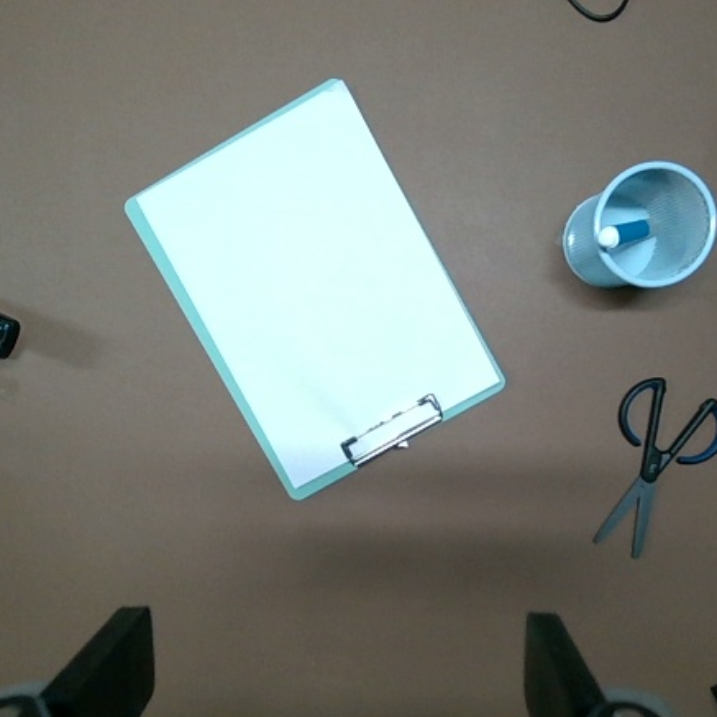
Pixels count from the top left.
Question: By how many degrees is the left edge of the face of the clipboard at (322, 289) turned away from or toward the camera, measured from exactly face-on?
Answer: Away from the camera by 8 degrees.

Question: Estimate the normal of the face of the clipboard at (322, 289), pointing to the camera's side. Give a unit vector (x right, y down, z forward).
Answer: (-0.08, 0.02, -1.00)

